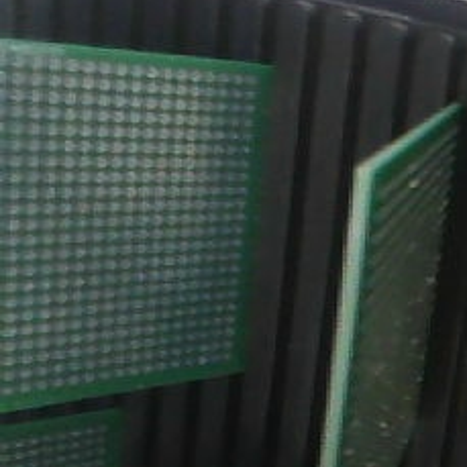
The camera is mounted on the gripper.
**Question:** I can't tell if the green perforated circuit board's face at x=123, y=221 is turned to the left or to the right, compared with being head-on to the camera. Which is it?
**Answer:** right

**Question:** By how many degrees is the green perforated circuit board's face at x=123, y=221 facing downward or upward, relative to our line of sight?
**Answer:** down by 14°

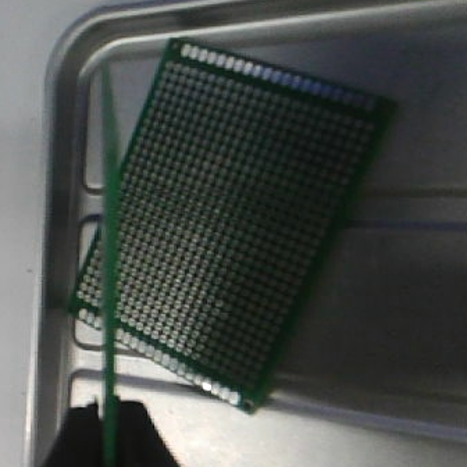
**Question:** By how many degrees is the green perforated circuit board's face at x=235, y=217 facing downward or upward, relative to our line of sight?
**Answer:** up by 4°

